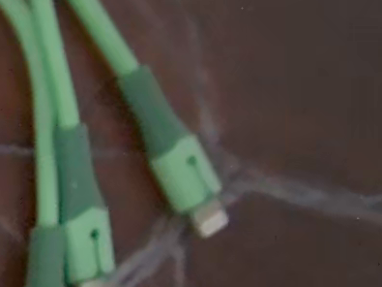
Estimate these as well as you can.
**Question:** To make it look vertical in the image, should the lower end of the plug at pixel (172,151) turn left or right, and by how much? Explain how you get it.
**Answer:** Ends: lower (215,234); upper (131,70)
Result: turn it left by 27 deg

